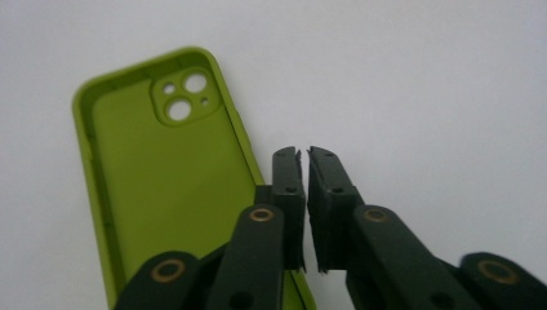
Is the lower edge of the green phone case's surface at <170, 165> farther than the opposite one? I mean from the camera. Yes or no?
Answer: no
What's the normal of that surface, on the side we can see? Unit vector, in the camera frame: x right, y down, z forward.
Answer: (-0.01, -0.33, -0.94)
